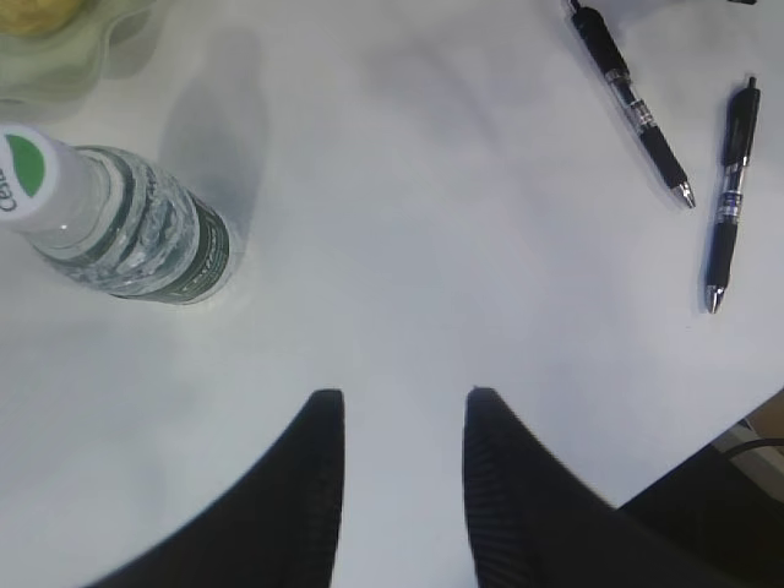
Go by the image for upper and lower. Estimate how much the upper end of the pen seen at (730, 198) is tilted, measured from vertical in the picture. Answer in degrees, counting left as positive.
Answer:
-9
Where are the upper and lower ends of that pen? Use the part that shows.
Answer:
(750, 77) and (712, 312)
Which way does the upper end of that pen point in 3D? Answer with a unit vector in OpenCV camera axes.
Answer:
[0.21, -0.98, 0.07]
